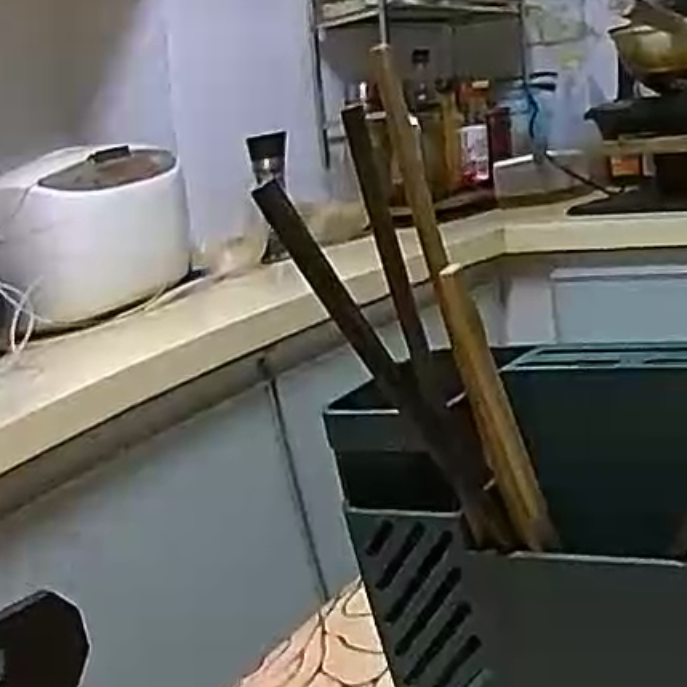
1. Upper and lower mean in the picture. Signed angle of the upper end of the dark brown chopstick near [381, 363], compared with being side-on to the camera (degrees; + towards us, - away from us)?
22
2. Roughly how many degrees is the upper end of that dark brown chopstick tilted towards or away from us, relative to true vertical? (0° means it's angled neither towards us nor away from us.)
Towards us by 11°
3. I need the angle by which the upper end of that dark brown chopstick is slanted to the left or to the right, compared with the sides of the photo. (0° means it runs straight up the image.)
To the left by 36°
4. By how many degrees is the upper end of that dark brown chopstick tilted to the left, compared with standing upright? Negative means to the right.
25
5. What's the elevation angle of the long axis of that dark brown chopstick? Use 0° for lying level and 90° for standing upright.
63°
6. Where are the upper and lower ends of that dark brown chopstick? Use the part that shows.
[259, 186] and [514, 535]
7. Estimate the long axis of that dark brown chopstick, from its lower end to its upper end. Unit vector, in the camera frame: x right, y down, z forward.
[-0.58, -0.75, -0.32]
